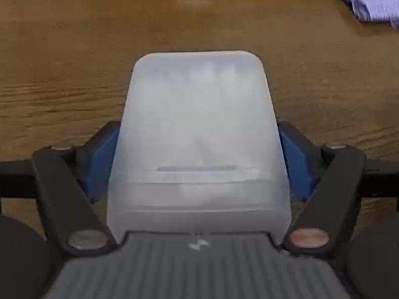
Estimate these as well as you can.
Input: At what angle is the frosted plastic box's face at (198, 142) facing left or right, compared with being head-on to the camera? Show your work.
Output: Normal (right, down, forward): x=-0.02, y=-0.58, z=-0.81
Result: 1 deg left
